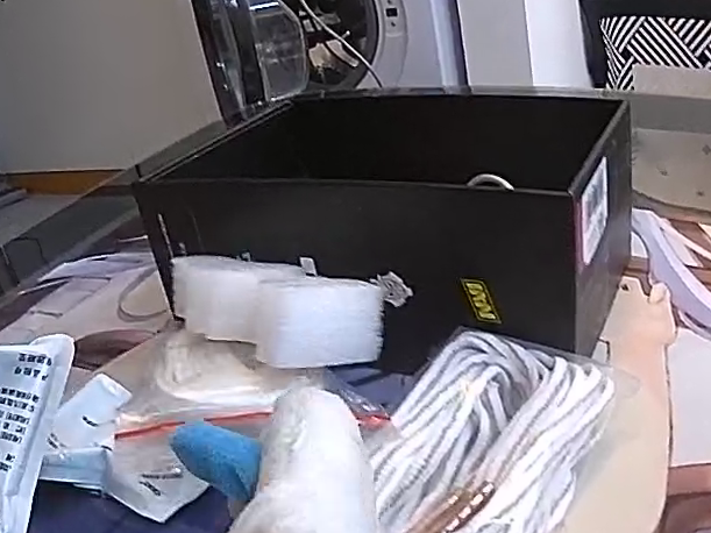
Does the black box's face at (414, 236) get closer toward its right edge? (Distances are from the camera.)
Yes
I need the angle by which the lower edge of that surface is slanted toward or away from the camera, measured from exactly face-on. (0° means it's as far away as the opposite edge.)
26° away
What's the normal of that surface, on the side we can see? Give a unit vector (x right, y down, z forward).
[-0.47, 0.44, -0.76]
